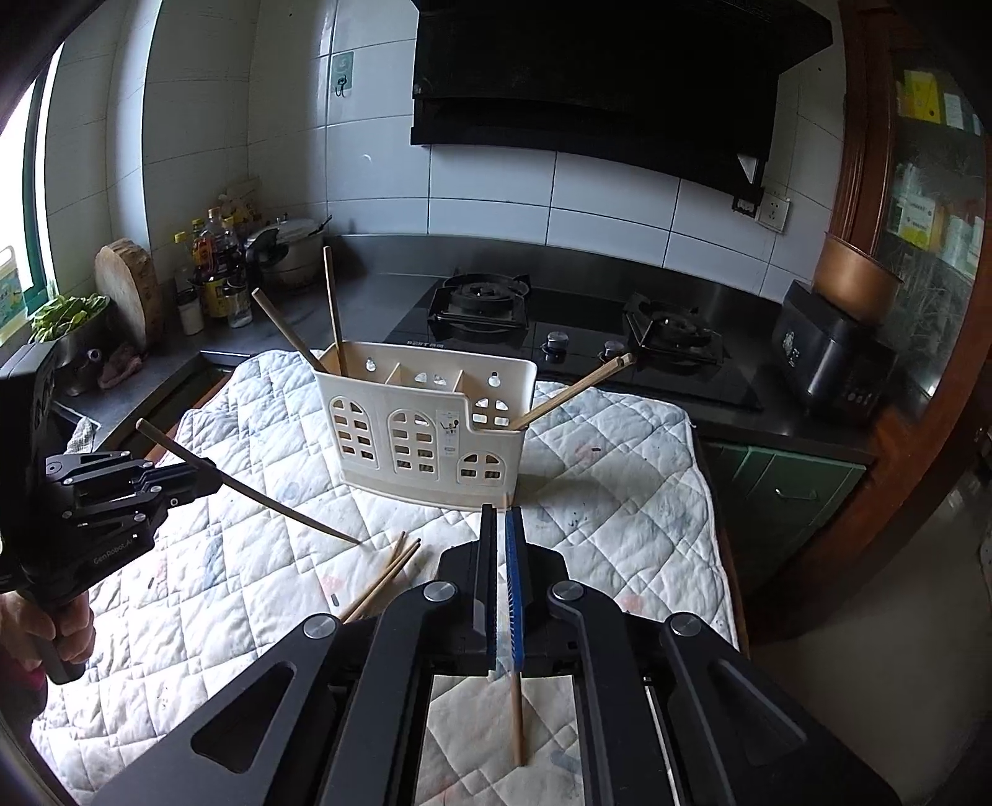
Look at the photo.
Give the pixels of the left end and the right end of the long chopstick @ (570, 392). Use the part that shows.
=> (508, 429) and (632, 354)
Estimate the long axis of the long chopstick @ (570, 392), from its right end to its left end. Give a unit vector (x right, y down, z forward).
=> x=-0.52, y=0.38, z=0.77
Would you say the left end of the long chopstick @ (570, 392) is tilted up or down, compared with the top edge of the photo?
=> down
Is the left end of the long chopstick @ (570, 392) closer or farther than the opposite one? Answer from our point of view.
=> farther
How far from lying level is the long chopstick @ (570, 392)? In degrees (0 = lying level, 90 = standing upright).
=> 52°
